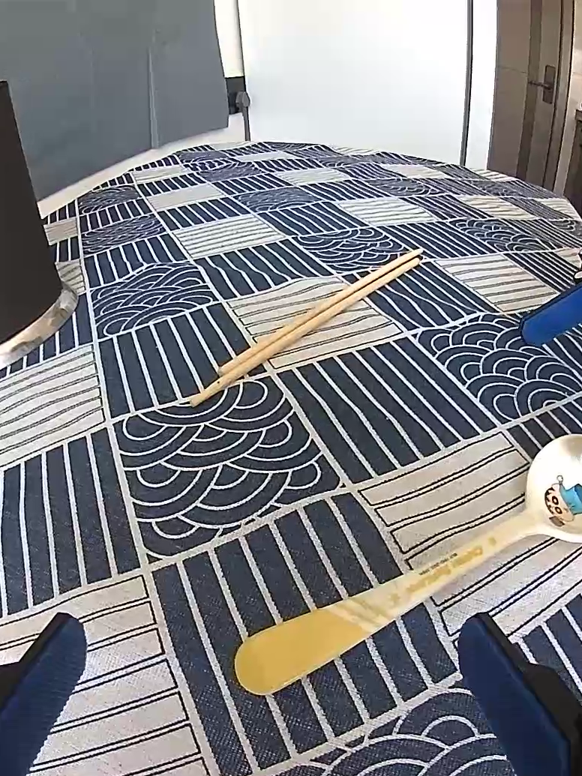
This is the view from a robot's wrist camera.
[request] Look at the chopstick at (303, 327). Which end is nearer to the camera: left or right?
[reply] left
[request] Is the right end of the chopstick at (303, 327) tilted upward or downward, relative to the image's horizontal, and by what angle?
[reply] 33 degrees up
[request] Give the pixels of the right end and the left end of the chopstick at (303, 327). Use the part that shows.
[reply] (418, 256) and (191, 406)
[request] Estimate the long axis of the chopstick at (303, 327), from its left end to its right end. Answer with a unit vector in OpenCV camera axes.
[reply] [0.63, -0.50, 0.59]
